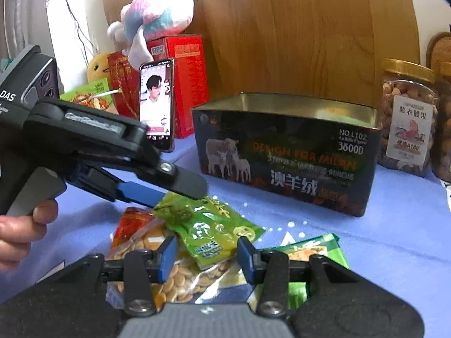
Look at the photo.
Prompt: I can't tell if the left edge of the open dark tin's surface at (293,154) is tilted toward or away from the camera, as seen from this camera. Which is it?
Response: away

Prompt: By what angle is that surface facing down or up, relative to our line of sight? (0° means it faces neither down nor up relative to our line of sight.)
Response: down by 21°

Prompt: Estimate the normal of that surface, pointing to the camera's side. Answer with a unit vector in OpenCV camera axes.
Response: (-0.57, 0.40, -0.72)

